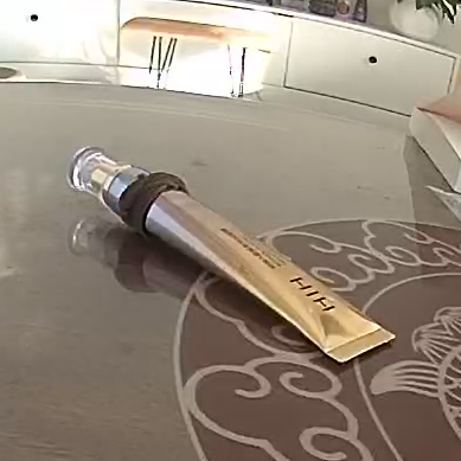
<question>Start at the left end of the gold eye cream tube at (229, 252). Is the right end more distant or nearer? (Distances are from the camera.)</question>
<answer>Nearer</answer>
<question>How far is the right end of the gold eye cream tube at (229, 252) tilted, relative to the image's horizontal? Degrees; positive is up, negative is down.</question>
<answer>-34</answer>
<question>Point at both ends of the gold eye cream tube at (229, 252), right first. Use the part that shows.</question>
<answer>(375, 360) and (73, 158)</answer>
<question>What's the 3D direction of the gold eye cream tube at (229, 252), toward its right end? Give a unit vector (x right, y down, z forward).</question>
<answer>x=0.73, y=0.48, z=-0.49</answer>
